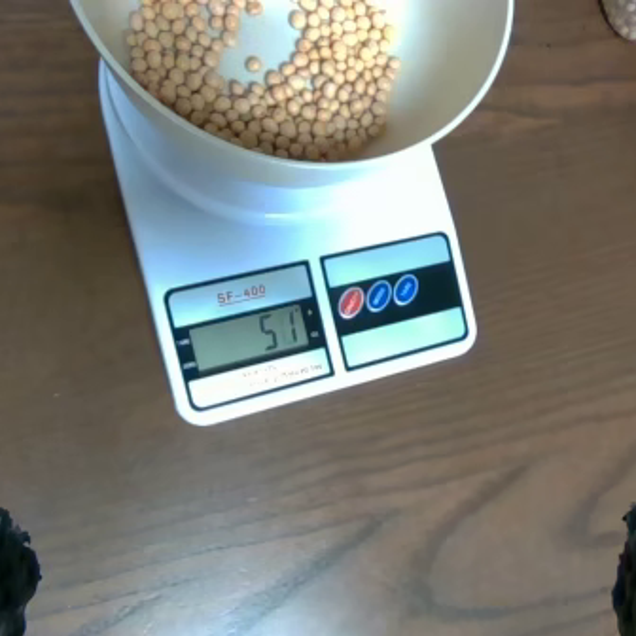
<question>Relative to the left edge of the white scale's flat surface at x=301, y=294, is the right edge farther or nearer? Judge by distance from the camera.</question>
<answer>Farther</answer>
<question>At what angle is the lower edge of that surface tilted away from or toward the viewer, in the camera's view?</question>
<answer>Toward by 5°</answer>
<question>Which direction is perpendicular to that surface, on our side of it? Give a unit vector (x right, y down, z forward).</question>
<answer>(0.27, -0.05, -0.96)</answer>
